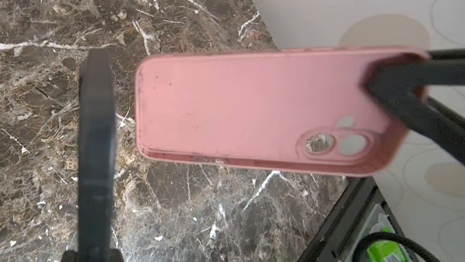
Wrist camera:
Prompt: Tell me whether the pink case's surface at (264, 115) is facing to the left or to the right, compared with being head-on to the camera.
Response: To the right.

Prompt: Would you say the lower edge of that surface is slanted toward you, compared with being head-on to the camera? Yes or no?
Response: No.

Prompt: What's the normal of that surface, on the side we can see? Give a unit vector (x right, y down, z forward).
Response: x=0.20, y=0.49, z=-0.85

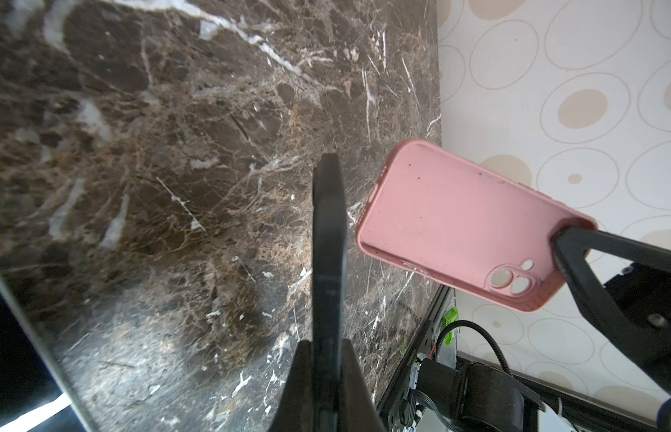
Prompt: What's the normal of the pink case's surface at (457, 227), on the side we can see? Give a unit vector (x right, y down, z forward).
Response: x=0.09, y=0.39, z=-0.92

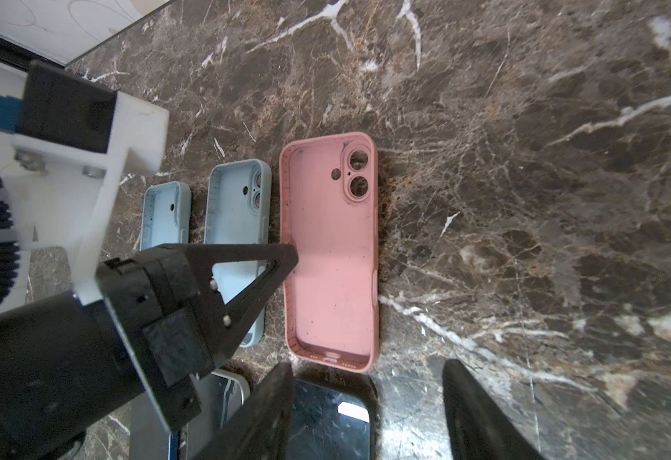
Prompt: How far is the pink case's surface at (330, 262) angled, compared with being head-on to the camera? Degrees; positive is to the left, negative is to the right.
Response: 32

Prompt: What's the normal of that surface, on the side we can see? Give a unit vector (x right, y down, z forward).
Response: x=-0.52, y=-0.02, z=-0.86

